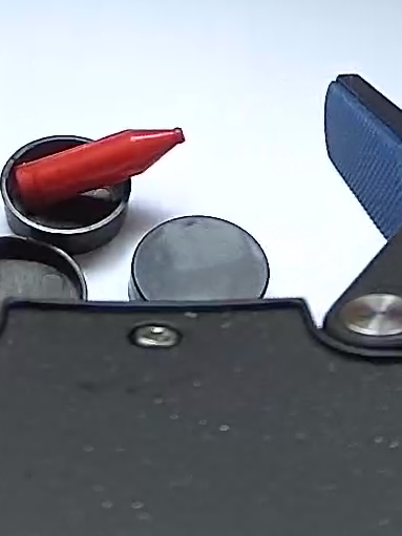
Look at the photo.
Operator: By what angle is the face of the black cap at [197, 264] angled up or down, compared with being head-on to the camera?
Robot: 33 deg up.
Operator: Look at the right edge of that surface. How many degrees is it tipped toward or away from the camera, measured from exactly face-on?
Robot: 6 deg away from the camera.
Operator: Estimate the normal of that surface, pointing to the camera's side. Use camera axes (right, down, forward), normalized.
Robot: x=0.09, y=-0.53, z=-0.84
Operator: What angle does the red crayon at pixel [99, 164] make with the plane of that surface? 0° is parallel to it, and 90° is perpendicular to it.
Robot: 18 deg.
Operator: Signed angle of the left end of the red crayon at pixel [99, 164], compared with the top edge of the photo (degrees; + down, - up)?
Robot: 20
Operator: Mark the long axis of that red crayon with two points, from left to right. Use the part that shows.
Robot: [16, 193] and [182, 133]
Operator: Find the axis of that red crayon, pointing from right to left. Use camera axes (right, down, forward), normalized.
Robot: x=-0.93, y=0.36, z=0.04
